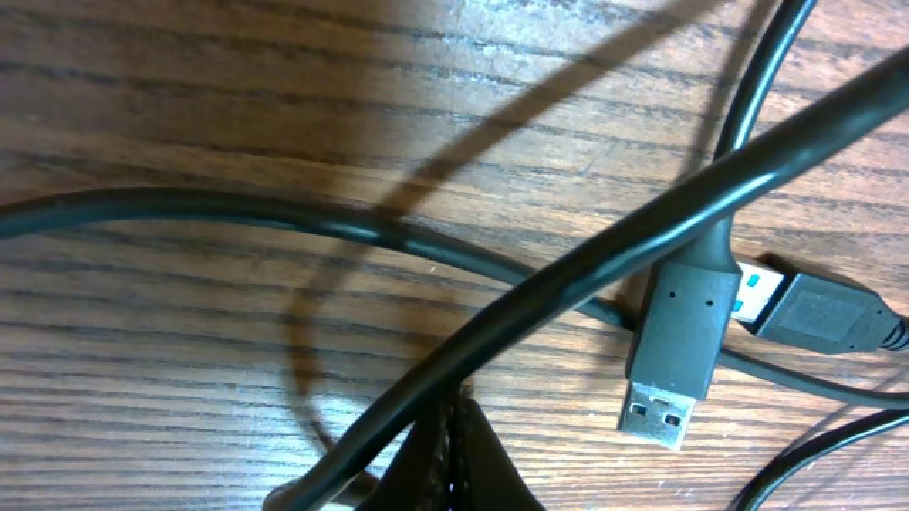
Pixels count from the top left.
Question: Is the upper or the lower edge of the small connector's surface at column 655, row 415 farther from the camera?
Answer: The lower edge.

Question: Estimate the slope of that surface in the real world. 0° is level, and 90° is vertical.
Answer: 27 degrees.

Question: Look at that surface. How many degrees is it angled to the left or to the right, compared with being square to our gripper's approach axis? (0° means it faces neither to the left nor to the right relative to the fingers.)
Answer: To the left by 14 degrees.

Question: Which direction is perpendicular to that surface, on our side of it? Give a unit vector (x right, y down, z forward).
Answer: [-0.25, 0.37, -0.90]

